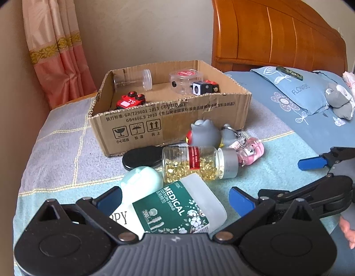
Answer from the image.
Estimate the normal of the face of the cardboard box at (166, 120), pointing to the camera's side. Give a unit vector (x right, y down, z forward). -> x=0.27, y=0.61, z=-0.74
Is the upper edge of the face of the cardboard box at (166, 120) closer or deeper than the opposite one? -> Closer
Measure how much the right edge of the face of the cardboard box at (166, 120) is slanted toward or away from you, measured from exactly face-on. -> 15 degrees away
